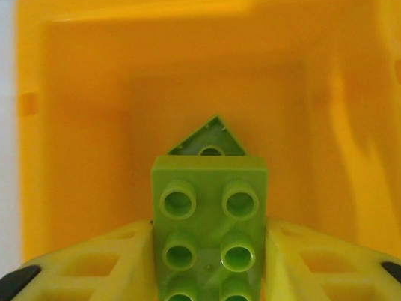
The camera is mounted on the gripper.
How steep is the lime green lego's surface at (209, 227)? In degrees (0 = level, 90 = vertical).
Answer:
14°
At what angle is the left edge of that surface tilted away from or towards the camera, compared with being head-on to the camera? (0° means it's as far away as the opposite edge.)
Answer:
0°
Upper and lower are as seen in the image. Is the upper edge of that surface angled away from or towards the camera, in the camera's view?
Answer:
towards the camera
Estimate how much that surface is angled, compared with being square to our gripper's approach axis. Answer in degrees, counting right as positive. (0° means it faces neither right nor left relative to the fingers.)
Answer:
-1
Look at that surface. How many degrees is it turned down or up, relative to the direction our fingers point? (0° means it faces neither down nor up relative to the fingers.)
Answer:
15° up
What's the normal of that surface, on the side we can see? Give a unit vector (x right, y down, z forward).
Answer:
(-0.03, 0.28, -0.96)
